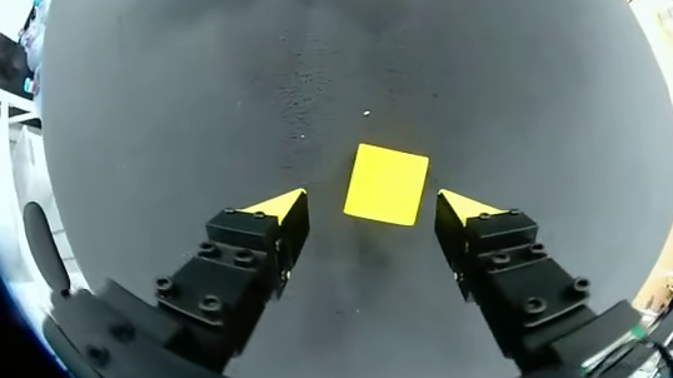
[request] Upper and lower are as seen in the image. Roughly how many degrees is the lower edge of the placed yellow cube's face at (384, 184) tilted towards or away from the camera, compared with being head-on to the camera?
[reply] 4 degrees away.
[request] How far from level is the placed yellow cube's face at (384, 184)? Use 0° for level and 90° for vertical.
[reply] 3 degrees.
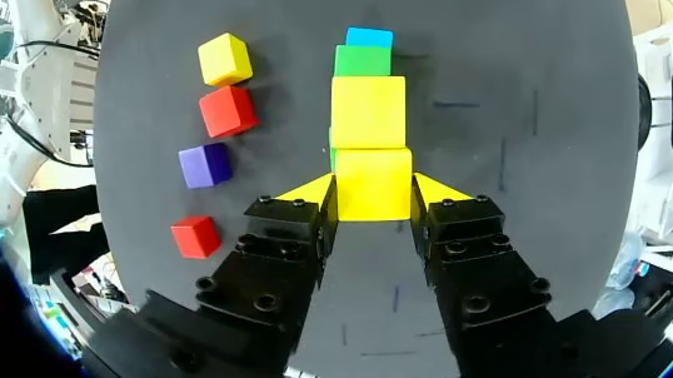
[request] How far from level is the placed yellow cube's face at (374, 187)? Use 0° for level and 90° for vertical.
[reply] 2 degrees.
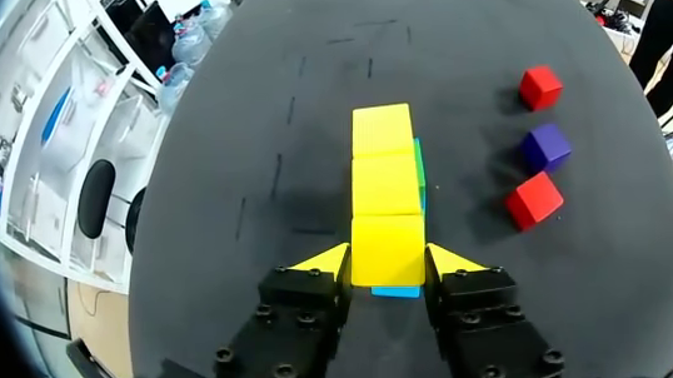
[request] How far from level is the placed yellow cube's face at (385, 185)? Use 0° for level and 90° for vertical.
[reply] 1 degree.
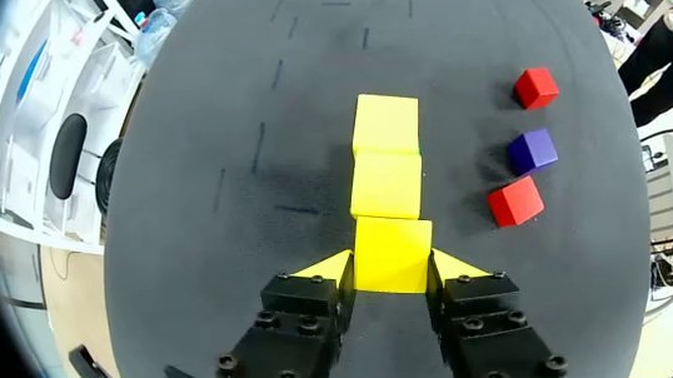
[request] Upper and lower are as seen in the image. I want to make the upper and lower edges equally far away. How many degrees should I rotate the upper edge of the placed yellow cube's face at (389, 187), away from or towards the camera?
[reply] Turn it 28 degrees towards the camera.
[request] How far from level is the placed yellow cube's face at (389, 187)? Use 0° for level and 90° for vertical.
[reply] 16 degrees.
